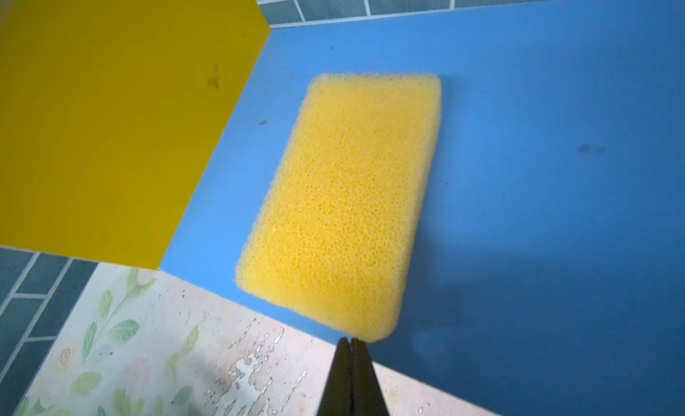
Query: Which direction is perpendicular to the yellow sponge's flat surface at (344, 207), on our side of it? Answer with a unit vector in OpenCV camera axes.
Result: x=-0.29, y=-0.37, z=-0.88
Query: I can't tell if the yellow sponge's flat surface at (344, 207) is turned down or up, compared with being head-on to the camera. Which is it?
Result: Up.
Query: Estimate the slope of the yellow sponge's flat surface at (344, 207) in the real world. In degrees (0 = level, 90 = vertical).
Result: 1°.
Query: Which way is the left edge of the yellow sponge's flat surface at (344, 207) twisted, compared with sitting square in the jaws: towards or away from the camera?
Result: Away from the camera.
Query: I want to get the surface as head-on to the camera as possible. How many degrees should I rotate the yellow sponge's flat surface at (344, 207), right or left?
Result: Turn it right by 18°.
